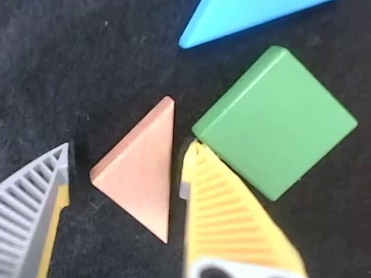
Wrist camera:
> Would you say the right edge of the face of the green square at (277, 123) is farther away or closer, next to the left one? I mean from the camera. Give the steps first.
Normal (right, down, forward): (0.25, 0.38, -0.89)
Result: Farther away.
